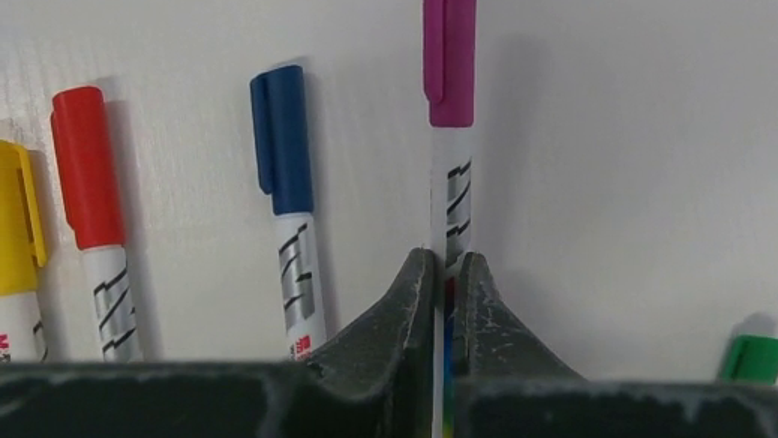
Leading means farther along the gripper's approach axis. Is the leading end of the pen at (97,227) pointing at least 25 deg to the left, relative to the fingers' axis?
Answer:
no
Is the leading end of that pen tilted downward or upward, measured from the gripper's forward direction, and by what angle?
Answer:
38 deg up
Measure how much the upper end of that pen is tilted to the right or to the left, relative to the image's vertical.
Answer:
11 deg left
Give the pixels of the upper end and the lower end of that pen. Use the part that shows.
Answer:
(69,86) and (124,364)
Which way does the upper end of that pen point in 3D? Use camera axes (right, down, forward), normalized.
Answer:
(-0.22, -0.97, 0.05)
